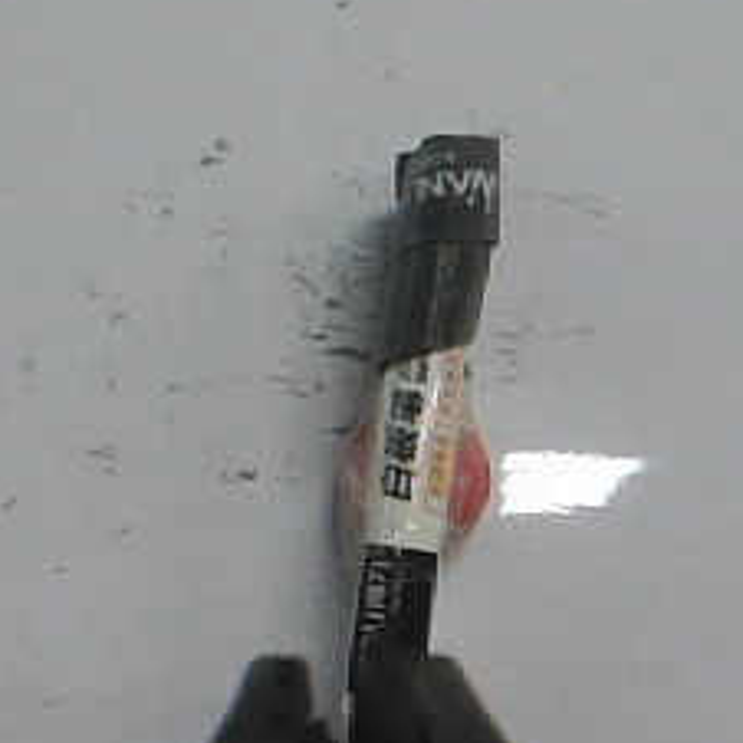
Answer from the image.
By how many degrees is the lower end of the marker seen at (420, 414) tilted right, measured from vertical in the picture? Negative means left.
-8
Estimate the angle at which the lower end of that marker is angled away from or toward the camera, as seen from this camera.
away from the camera by 6 degrees
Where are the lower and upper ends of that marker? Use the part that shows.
(381, 693) and (458, 135)
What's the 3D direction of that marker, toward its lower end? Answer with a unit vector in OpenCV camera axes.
(-0.13, 0.99, 0.08)
